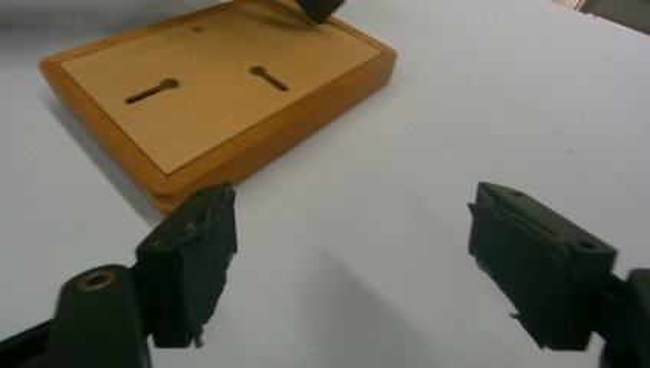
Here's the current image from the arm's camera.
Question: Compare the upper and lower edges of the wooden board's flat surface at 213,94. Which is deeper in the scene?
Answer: The upper edge

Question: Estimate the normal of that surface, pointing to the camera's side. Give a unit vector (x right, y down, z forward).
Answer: x=0.10, y=-0.60, z=-0.79

